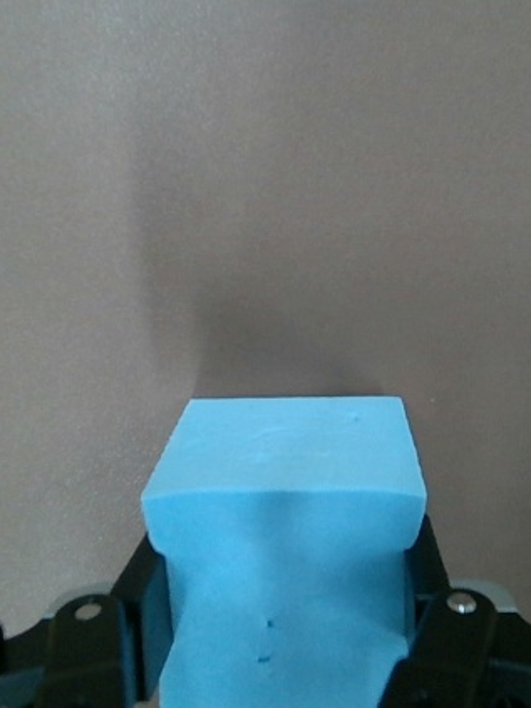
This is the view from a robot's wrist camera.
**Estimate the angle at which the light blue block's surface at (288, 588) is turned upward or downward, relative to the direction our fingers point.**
Downward by 6 degrees.

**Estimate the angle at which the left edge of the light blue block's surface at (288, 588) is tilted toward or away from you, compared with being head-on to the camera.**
0 degrees.

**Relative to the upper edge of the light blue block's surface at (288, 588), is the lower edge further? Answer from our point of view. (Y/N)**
Y

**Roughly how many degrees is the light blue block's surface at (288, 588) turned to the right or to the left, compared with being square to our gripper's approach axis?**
To the right by 3 degrees.

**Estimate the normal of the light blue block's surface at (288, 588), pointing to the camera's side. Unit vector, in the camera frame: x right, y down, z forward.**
(-0.04, 0.28, -0.96)

